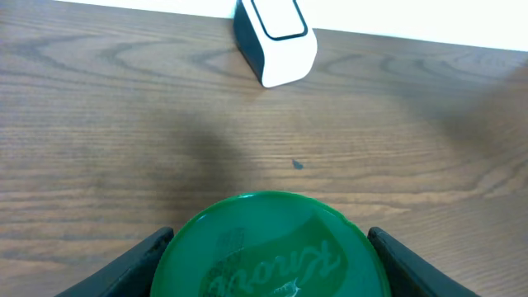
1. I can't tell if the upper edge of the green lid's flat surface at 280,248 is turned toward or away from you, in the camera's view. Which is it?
away
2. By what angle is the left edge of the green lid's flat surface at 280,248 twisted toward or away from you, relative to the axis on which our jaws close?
1 deg away
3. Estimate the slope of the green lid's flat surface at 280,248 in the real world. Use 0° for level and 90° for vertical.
19 deg
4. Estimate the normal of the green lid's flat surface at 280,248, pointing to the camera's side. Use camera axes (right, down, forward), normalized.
x=-0.02, y=-0.65, z=-0.76
